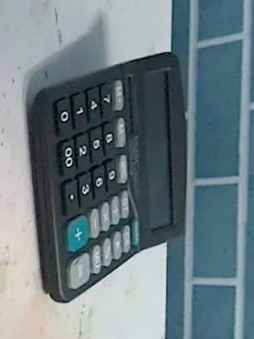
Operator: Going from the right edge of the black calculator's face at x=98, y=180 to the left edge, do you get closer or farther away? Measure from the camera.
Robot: closer
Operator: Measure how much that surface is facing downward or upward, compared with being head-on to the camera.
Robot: 0°
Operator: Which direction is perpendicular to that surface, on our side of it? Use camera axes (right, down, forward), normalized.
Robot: x=0.92, y=0.00, z=-0.40
